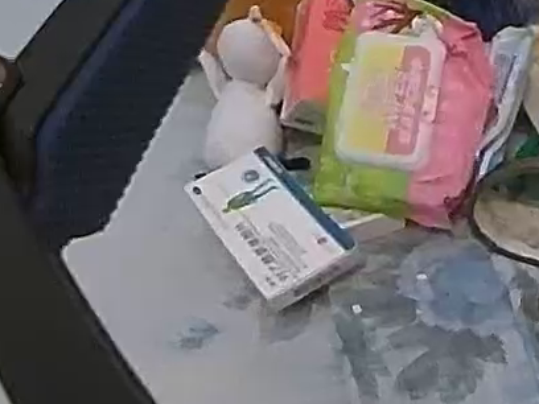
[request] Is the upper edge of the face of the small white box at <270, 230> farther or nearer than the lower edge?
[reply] farther
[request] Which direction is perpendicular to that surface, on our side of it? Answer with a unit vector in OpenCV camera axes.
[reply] x=-0.27, y=-0.60, z=-0.75
